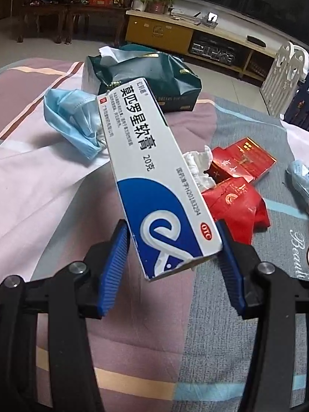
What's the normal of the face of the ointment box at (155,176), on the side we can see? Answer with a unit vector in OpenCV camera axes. (-0.23, -0.31, -0.92)
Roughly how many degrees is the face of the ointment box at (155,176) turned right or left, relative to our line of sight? left by 14°
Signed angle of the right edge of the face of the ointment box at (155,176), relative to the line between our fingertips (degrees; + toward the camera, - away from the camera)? 10
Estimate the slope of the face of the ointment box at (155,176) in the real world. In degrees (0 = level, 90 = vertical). 29°
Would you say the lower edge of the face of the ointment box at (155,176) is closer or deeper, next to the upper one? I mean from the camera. closer
